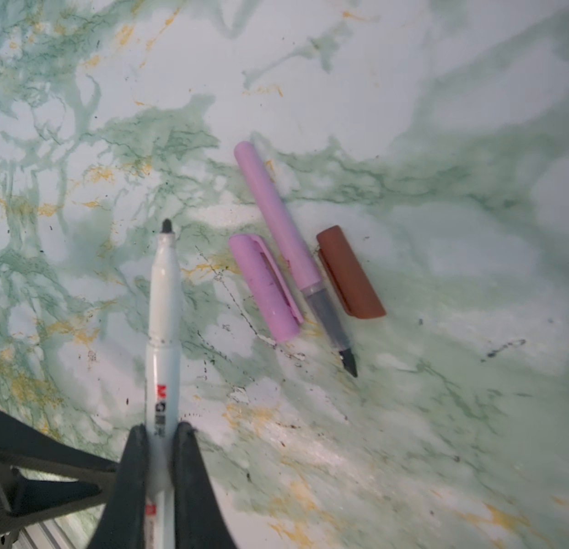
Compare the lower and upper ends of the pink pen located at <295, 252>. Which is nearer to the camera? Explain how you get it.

Ends: upper <239, 143>; lower <357, 376>
Axis, lower to upper (right, down, forward): [-0.43, -0.90, 0.08]
Result: The lower end.

